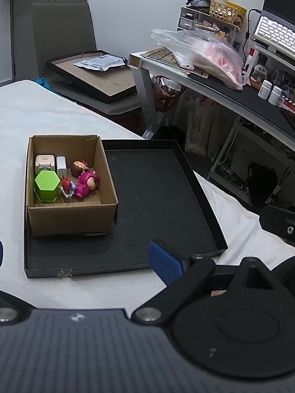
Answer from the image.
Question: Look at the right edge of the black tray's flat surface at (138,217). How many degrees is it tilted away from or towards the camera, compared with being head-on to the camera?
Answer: away from the camera by 19 degrees

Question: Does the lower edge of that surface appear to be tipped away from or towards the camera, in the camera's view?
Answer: towards the camera

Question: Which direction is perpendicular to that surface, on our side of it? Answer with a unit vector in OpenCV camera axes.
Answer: (0.28, -0.63, -0.72)

